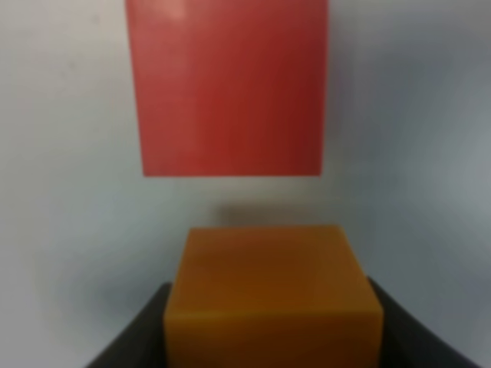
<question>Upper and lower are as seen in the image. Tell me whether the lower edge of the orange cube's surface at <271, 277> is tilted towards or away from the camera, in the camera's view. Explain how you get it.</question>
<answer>Normal (right, down, forward): [0.01, -0.92, -0.40]
Result: towards the camera</answer>
